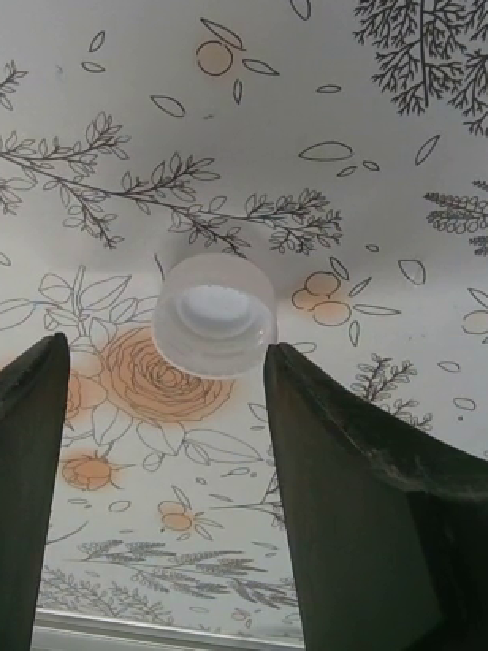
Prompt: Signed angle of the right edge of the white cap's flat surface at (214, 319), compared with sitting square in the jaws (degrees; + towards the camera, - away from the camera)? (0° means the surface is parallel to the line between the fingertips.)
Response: 4

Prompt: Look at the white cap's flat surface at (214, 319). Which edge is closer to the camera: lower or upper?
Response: The upper edge

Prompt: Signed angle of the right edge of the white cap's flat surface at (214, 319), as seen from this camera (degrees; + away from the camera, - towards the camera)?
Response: 0

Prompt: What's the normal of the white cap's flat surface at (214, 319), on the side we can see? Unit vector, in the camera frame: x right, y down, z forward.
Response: [0.04, 0.46, -0.89]

